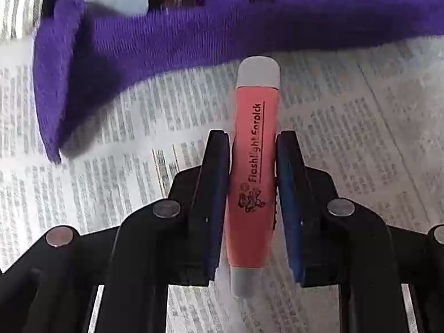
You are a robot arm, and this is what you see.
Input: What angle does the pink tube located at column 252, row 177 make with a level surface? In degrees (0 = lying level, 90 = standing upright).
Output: 5°
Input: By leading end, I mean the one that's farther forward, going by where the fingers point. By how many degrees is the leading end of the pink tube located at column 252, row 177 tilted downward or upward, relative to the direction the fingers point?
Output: Up by 47°
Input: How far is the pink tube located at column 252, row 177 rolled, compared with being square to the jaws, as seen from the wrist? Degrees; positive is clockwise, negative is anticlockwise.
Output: 5
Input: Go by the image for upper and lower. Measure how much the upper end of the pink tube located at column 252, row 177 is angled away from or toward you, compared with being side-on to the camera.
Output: Away by 8°
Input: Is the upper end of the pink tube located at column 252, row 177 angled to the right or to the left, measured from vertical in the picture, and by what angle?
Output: Right by 4°
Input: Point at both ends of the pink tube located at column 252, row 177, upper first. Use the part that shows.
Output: column 259, row 56 and column 244, row 297
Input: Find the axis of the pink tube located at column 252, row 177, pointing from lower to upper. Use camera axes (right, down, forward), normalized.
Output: (0.09, -0.99, 0.15)
